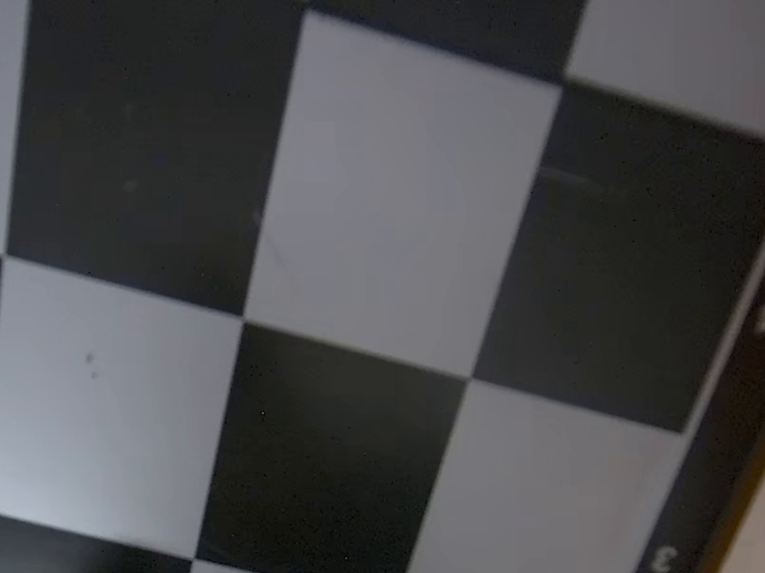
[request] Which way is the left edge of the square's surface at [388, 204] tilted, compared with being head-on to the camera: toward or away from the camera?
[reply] Toward
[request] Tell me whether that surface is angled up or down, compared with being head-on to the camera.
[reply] Up
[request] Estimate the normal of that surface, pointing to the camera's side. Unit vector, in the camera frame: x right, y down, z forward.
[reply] [0.22, -0.08, -0.97]
